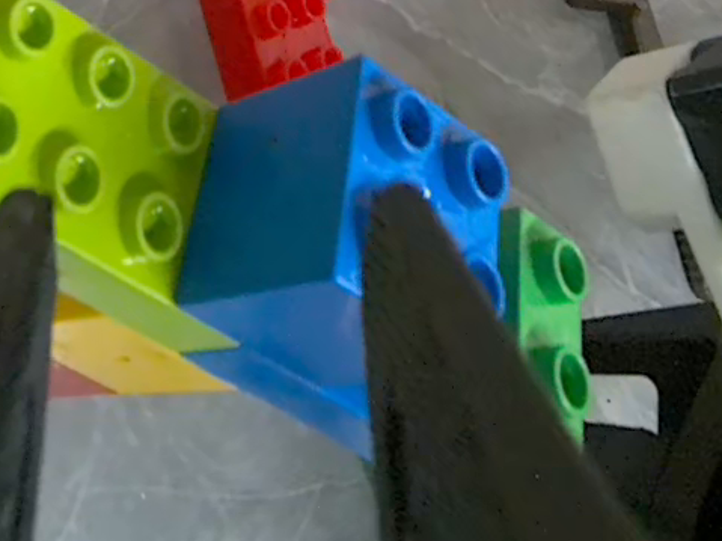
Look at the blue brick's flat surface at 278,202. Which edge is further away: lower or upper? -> upper
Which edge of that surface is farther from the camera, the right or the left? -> left
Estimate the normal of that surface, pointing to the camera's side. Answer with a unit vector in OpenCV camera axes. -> [-0.69, -0.29, -0.66]
